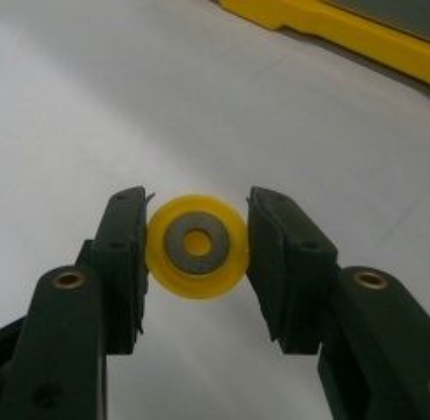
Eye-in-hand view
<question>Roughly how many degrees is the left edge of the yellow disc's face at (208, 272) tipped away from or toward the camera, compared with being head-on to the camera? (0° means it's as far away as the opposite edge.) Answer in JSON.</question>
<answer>{"direction": "toward", "degrees": 4}</answer>
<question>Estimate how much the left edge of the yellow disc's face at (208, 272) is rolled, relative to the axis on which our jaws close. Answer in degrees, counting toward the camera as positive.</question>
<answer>-2</answer>
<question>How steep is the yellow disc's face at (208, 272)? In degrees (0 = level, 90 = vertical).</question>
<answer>34 degrees.</answer>
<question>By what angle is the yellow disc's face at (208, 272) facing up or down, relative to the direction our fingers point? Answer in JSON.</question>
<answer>{"direction": "up", "degrees": 20}</answer>
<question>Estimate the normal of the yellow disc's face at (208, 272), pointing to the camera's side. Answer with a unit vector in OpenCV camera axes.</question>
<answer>(0.09, -0.05, -0.99)</answer>
